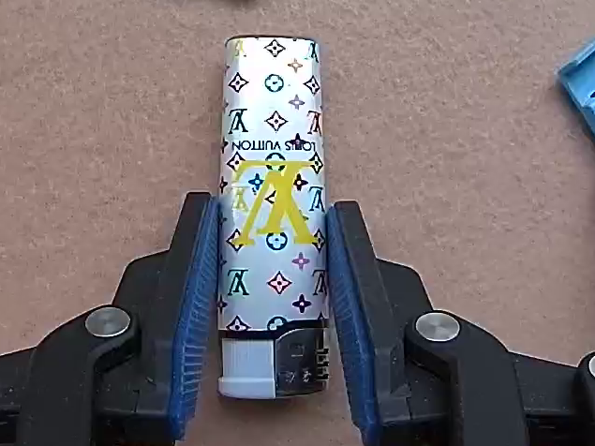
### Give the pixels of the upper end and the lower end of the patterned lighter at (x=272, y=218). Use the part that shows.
(x=273, y=36) and (x=271, y=398)

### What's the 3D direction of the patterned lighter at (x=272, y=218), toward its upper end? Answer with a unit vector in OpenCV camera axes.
[0.00, -0.99, 0.12]

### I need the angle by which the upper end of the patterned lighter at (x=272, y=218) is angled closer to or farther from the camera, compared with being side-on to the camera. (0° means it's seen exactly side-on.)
8° farther from the camera

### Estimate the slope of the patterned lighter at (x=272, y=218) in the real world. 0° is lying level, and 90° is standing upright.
0°

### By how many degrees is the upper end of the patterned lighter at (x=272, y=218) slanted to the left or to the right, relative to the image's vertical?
0°

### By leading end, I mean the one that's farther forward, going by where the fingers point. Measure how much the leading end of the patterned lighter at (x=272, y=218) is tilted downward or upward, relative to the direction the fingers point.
51° upward

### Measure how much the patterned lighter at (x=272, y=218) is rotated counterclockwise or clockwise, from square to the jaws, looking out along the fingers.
0°

